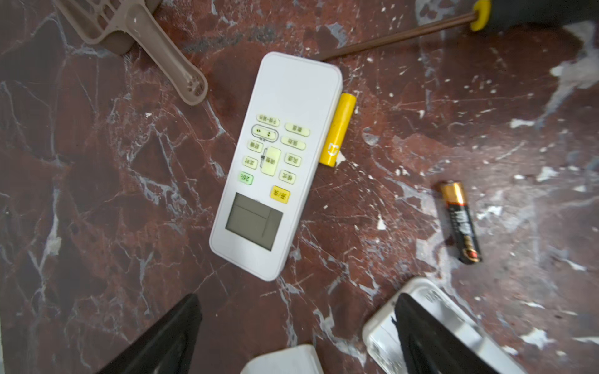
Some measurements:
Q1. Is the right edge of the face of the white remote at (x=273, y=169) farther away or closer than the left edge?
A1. Closer

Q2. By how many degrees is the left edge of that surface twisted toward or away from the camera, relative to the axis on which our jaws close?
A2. Away from the camera by 16°

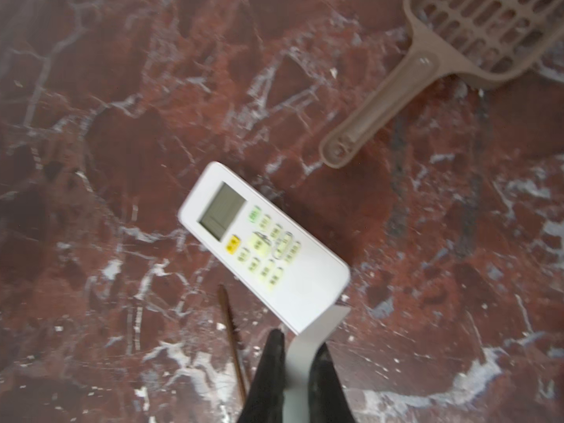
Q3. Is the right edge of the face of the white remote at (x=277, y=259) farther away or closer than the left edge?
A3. Closer

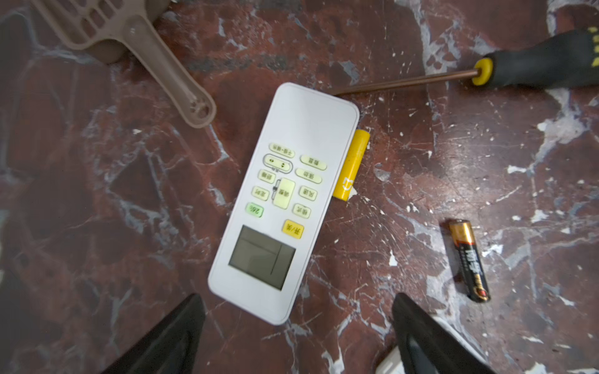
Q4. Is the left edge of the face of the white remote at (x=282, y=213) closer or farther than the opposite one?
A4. Farther

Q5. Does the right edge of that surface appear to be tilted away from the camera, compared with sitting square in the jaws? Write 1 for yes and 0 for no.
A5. 0

